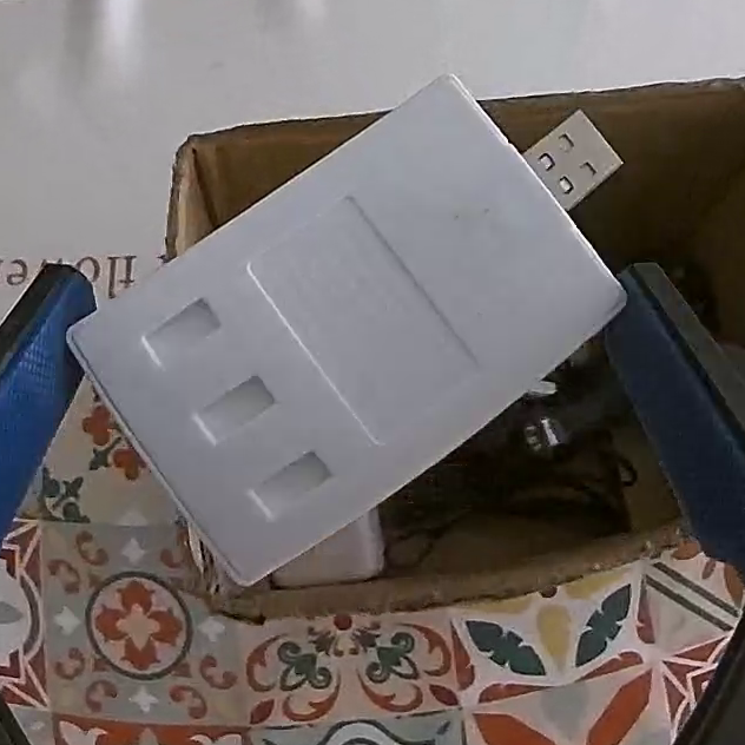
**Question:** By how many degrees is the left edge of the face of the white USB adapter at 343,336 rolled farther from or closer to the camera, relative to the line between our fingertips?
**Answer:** 0 degrees

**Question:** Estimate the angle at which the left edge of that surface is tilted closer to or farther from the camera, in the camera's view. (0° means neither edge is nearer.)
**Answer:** 1 degree closer

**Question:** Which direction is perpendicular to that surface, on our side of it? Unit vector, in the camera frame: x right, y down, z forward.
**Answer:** [0.05, 0.03, -1.00]

